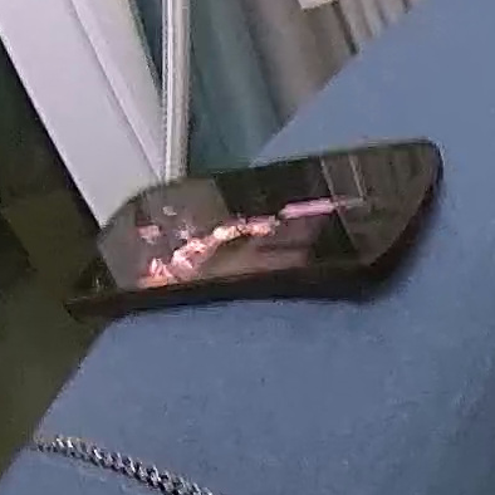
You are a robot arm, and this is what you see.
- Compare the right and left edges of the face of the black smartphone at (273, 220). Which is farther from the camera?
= The left edge.
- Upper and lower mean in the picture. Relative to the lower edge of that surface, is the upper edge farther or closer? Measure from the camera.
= Farther.
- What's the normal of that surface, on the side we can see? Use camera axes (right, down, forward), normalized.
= (-0.41, -0.76, -0.51)
